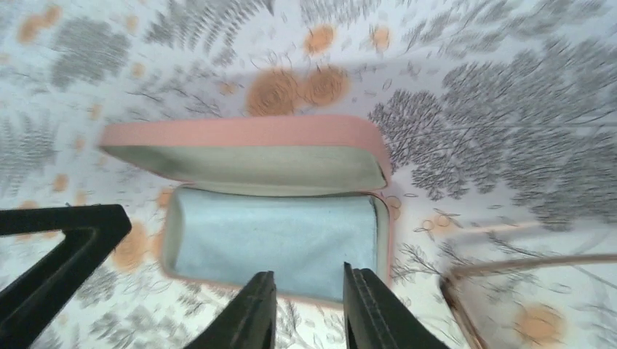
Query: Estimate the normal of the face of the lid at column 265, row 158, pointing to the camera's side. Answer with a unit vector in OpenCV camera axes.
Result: x=-0.13, y=0.96, z=-0.26
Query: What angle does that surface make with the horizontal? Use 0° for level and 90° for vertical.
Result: 84°
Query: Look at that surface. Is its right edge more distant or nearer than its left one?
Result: Nearer
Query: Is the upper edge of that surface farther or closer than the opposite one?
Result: Closer
